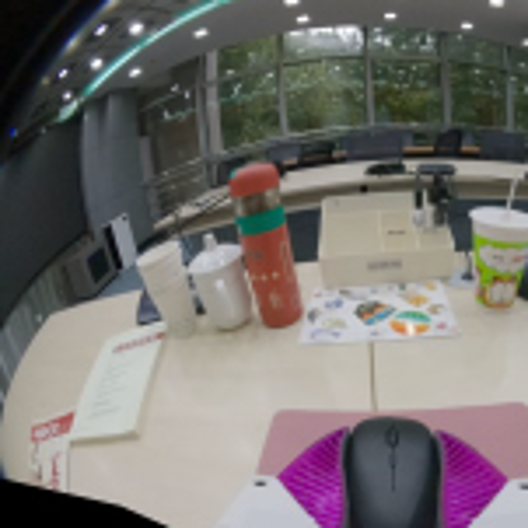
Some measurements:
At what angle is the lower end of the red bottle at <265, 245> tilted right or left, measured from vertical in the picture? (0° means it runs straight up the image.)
right by 11 degrees

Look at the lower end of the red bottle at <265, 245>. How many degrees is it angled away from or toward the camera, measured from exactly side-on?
away from the camera by 16 degrees

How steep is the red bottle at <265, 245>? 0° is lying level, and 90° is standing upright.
87 degrees

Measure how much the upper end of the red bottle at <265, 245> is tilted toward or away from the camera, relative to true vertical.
away from the camera by 3 degrees

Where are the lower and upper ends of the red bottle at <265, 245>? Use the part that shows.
<284, 325> and <252, 164>

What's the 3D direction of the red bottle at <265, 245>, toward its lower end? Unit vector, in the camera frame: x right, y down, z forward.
x=0.23, y=0.92, z=0.31

